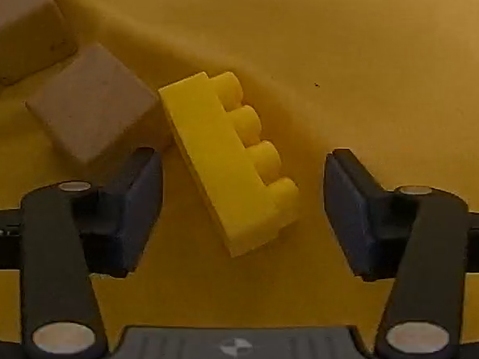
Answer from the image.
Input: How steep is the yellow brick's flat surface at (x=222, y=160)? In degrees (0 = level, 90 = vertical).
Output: 4°
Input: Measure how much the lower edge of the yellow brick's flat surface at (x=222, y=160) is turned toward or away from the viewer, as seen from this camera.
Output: 24° toward
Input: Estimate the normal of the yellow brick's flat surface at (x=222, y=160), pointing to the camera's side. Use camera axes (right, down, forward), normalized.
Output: (0.00, -0.37, -0.93)
